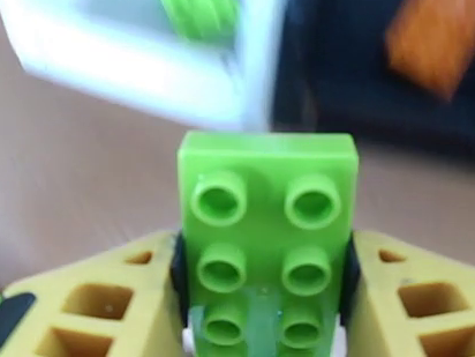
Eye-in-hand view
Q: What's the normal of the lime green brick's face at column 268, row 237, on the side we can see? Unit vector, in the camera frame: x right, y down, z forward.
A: x=-0.06, y=0.41, z=-0.91
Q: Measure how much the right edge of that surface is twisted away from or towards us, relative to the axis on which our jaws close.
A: 1° away from us
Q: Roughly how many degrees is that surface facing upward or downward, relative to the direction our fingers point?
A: 23° upward
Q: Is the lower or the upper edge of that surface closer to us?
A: the upper edge
